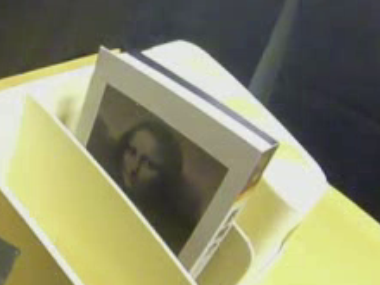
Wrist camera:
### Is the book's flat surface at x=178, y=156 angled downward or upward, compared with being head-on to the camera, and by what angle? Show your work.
Normal (right, down, forward): [-0.59, 0.18, -0.79]
Result: downward by 14°

